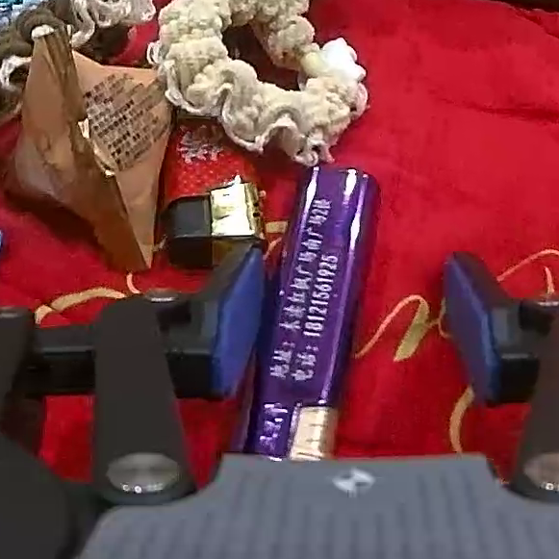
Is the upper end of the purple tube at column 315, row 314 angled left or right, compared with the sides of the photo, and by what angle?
Right by 11 degrees.
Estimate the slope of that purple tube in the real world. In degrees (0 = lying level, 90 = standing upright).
1 degree.
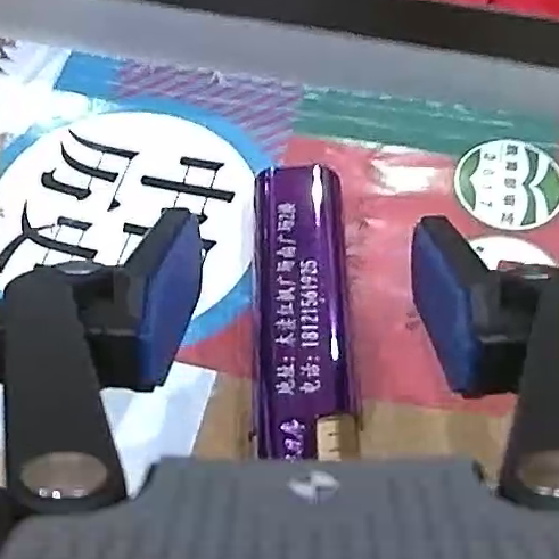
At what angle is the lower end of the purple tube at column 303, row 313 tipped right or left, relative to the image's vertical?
Right by 3 degrees.
